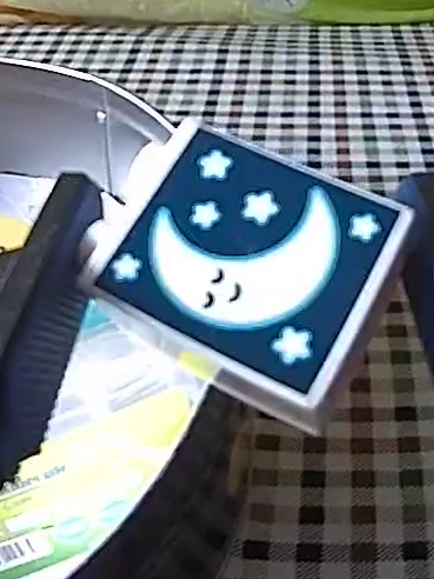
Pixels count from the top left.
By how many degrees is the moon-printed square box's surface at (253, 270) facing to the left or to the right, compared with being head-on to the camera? To the left by 4 degrees
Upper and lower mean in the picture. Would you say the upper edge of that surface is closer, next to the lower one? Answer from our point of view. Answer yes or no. No
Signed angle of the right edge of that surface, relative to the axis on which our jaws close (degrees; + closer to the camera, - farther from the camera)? 5
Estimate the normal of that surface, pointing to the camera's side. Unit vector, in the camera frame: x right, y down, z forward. (-0.11, -0.30, -0.95)
